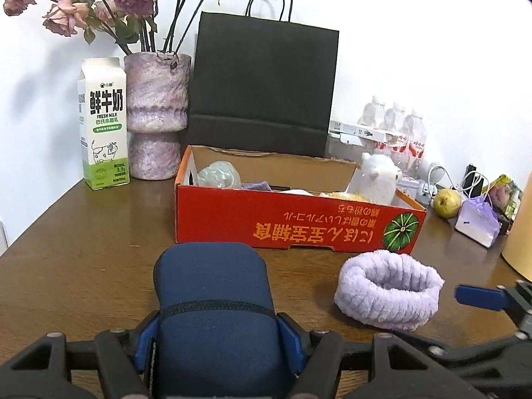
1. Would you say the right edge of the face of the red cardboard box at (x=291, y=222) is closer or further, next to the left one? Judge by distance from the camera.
further
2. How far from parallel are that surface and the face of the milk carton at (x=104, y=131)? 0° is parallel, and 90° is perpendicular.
34 deg
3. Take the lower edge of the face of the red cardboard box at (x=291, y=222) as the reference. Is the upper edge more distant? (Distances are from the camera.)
no
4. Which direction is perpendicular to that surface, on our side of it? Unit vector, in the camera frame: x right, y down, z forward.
[0.17, 0.40, -0.90]
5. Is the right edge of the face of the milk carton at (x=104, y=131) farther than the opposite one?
yes
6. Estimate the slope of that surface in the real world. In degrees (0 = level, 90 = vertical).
89 deg
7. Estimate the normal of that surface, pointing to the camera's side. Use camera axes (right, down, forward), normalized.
[0.70, 0.33, -0.64]
